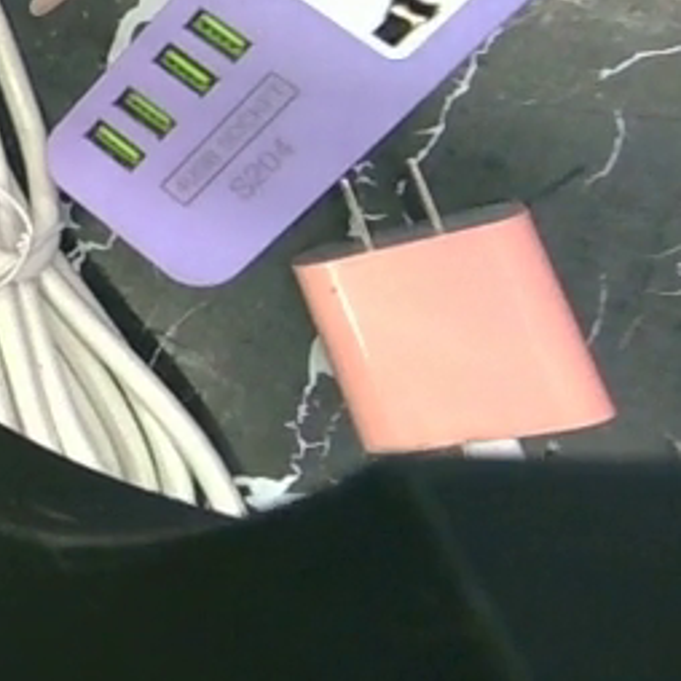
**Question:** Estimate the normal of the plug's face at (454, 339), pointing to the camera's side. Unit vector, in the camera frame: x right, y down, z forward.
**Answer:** [-0.01, 0.21, -0.98]

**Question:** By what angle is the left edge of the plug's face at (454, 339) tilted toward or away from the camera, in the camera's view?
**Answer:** toward the camera by 3°

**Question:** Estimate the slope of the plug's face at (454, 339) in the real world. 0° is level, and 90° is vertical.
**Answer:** 1°

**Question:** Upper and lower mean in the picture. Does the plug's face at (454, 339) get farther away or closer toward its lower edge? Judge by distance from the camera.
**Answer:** farther away

